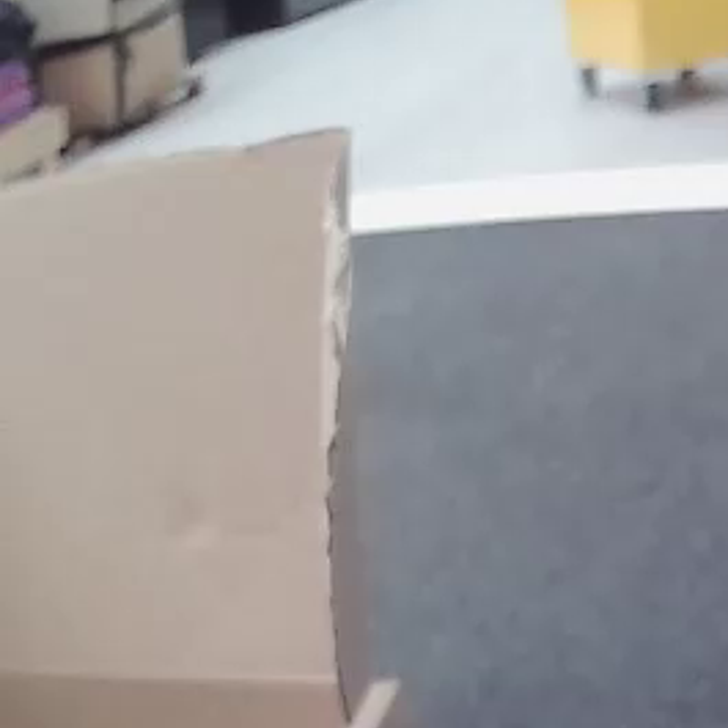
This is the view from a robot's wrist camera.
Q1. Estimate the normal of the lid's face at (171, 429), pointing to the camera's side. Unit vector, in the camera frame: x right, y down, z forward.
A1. x=-0.43, y=0.24, z=-0.87

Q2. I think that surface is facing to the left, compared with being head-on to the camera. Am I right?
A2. yes

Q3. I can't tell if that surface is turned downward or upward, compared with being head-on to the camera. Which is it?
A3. down

